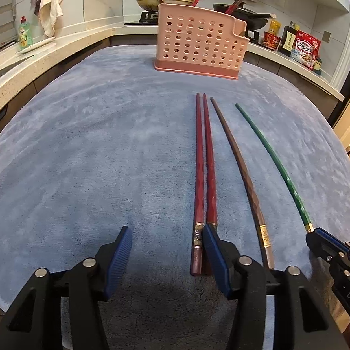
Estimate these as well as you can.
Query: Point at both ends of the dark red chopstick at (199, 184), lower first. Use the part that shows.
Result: (195, 275) and (197, 93)
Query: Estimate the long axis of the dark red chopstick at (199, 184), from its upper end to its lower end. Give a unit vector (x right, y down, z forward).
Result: x=-0.09, y=0.80, z=-0.59
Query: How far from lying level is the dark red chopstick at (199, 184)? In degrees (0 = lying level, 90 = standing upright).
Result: 0°
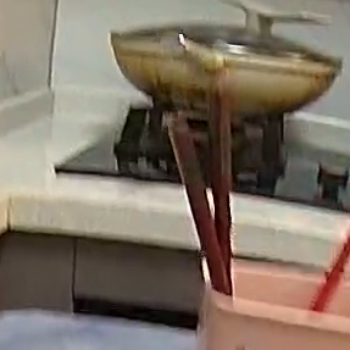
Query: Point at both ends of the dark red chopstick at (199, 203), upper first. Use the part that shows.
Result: (173, 112) and (224, 295)
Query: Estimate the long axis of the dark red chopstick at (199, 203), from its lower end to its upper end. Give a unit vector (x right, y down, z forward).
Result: x=-0.26, y=-0.93, z=-0.25
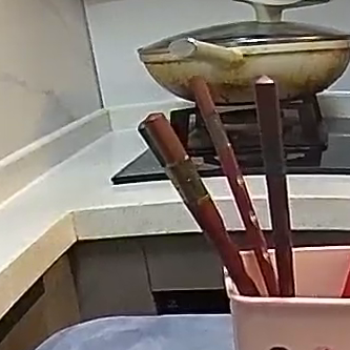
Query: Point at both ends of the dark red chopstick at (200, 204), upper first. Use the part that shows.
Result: (148, 115) and (250, 295)
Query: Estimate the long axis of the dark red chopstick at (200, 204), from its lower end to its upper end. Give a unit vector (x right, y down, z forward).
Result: x=-0.47, y=-0.85, z=-0.23
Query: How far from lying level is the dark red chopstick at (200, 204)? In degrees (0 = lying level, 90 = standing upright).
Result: 69°
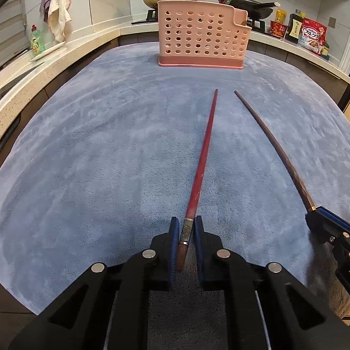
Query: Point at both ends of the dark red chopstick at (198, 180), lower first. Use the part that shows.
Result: (177, 270) and (216, 89)
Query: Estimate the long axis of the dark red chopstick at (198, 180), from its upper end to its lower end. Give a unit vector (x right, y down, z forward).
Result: x=-0.25, y=0.81, z=-0.52
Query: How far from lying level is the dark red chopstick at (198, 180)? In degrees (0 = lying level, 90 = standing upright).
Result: 0°
